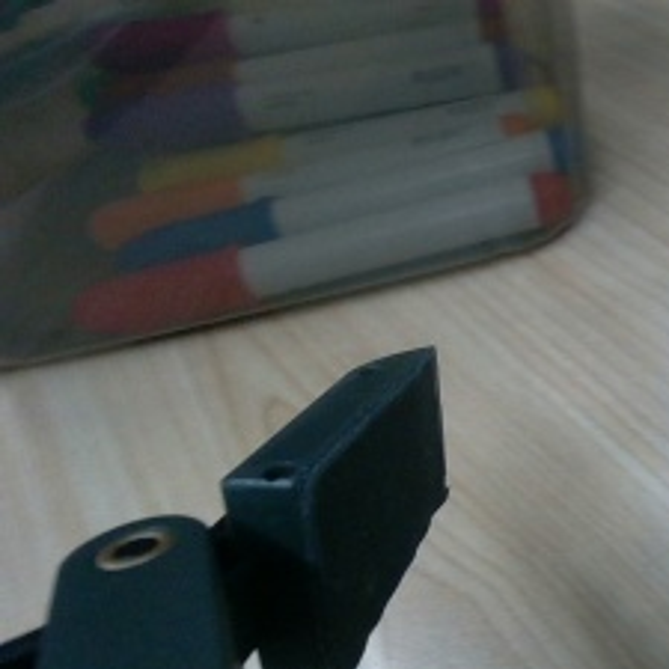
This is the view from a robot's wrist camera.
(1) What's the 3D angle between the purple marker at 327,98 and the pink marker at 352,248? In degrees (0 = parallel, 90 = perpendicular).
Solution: 3 degrees.
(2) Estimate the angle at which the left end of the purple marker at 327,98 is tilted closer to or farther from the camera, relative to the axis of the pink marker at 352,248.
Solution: 0 degrees.
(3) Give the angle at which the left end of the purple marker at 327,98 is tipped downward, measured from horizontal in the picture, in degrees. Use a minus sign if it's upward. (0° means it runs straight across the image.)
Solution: 11
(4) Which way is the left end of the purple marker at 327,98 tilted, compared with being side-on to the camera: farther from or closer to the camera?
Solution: Farther from the camera.
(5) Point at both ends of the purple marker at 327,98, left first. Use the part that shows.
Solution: 92,142 and 522,61
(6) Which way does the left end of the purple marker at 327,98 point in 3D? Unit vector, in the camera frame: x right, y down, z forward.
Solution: x=-0.92, y=0.22, z=0.33
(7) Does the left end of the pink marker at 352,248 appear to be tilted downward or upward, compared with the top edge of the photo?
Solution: Downward.
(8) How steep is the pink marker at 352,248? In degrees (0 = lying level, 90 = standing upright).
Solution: 1 degree.
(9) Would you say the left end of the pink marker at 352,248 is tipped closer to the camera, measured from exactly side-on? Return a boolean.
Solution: False
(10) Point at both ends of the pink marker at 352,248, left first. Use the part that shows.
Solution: 75,321 and 570,191
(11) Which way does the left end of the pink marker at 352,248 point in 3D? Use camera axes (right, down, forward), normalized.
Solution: x=-0.90, y=0.27, z=0.34
